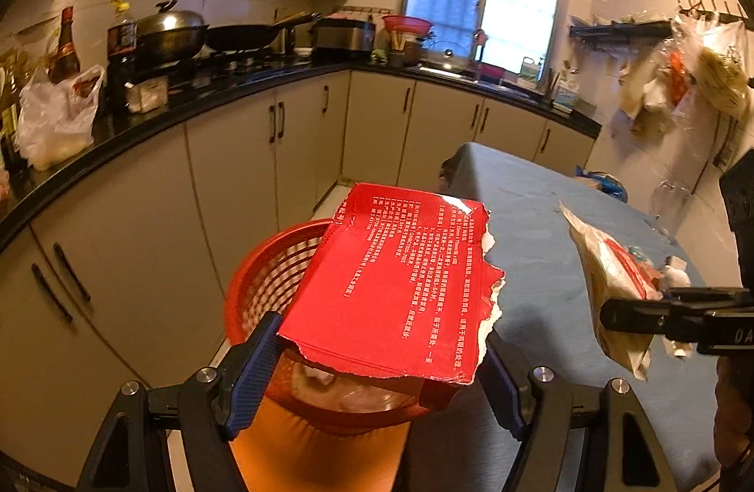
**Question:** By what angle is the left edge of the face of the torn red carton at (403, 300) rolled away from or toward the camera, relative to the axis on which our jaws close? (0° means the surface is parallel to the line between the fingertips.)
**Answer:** away from the camera by 4 degrees

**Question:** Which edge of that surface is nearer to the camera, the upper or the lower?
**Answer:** the lower edge

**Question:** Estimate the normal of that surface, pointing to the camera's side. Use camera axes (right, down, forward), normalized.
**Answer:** x=-0.05, y=-0.74, z=-0.67

